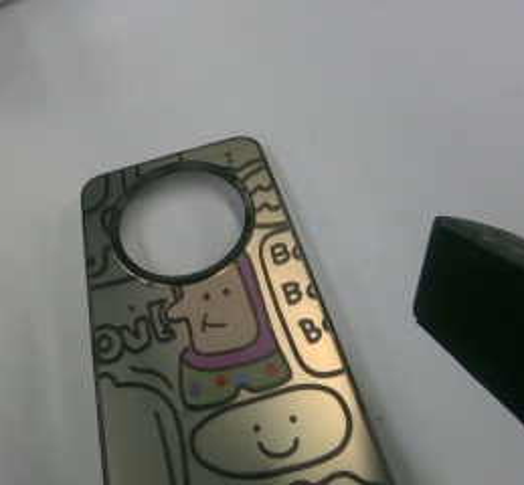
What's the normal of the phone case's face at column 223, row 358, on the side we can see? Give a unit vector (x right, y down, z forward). [-0.03, -0.50, -0.87]
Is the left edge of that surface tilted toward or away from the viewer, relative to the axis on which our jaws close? Away.
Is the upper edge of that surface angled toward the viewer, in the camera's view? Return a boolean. False
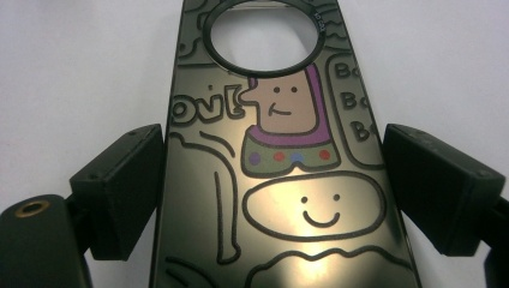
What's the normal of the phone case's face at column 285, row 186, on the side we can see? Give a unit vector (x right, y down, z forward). [-0.02, -0.45, -0.89]
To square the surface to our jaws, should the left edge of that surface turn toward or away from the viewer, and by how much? Turn it toward the viewer by 2°.
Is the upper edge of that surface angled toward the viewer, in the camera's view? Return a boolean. False
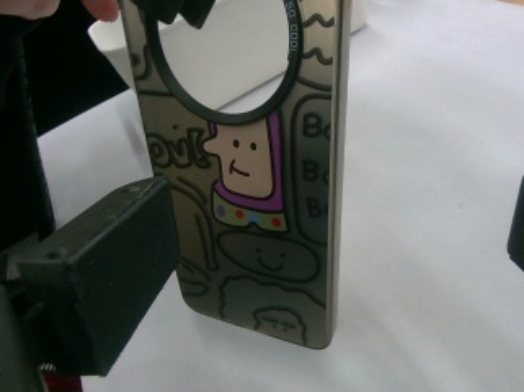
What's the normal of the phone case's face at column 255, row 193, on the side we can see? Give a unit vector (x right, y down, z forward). [-0.45, 0.41, -0.79]
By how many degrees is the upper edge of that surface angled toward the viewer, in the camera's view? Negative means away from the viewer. 27
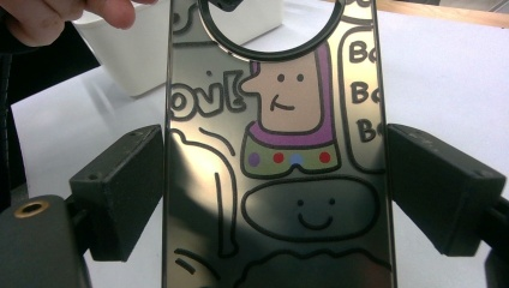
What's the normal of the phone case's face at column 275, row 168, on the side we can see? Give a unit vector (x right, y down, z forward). [-0.04, -0.06, -1.00]
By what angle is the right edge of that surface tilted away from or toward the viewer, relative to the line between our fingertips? Toward by 3°.
